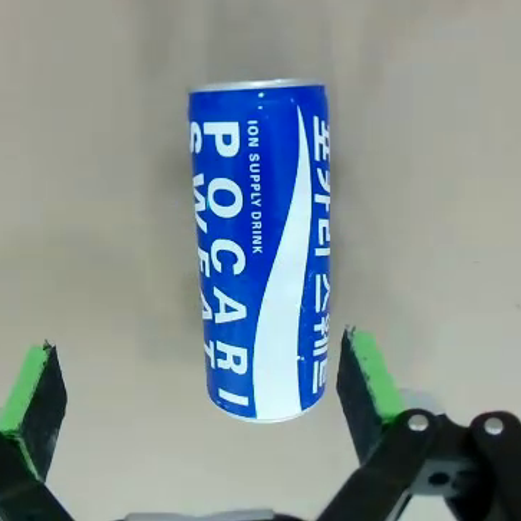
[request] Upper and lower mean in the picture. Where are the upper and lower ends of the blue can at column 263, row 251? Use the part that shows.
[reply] column 256, row 81 and column 266, row 421
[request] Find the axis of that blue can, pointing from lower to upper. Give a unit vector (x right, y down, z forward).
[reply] x=-0.03, y=-0.94, z=-0.35
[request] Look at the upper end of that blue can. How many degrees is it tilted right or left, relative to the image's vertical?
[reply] 2 degrees left
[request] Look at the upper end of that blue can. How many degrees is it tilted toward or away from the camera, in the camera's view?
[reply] 22 degrees toward the camera
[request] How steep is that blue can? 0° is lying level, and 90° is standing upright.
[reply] 1 degree
